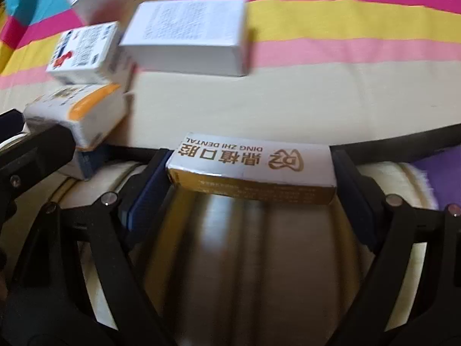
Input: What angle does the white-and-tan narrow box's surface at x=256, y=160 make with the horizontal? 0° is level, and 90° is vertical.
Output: 38°
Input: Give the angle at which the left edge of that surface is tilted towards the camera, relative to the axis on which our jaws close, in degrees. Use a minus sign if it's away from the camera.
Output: 1
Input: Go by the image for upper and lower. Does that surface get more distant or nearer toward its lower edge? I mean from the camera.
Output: nearer
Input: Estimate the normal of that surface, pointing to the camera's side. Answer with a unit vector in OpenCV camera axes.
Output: [-0.02, -0.68, -0.73]
